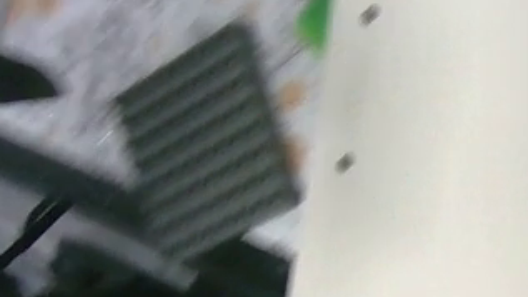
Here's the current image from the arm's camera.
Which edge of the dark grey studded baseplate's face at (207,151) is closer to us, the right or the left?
Right.
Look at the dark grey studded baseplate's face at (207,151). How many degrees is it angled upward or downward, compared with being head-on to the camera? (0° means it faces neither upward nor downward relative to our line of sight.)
3° up.
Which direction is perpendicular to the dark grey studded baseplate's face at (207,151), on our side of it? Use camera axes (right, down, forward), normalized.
[-0.75, -0.04, -0.65]
